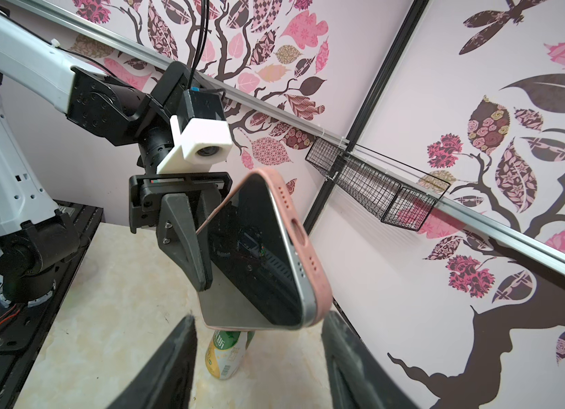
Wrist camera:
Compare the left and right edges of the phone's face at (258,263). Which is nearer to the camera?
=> The right edge.
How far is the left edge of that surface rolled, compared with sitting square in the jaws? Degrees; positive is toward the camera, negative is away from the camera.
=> -58
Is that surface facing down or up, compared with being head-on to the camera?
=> Down.
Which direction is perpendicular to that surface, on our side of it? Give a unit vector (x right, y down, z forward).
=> (-0.79, 0.12, -0.61)
